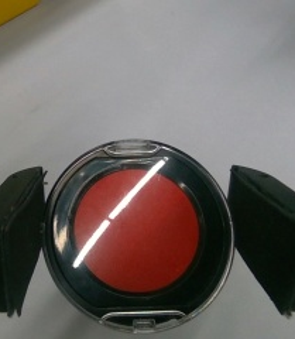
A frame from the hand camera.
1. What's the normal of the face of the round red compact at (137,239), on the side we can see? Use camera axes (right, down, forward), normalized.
(0.12, -0.39, -0.91)
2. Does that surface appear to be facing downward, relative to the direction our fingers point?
No.
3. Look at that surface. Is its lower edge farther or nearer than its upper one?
Nearer.
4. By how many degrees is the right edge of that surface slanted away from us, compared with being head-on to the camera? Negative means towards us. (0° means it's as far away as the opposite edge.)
5
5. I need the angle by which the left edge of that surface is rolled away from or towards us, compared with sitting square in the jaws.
1° away.
